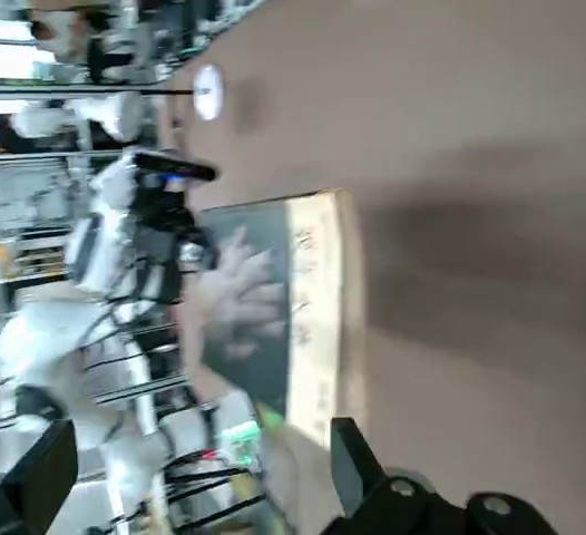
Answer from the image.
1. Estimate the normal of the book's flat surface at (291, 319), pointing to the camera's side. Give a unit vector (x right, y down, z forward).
(-0.83, 0.05, -0.56)
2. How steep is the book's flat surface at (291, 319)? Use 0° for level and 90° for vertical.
6 degrees
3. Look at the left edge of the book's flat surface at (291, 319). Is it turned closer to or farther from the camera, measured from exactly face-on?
Farther from the camera
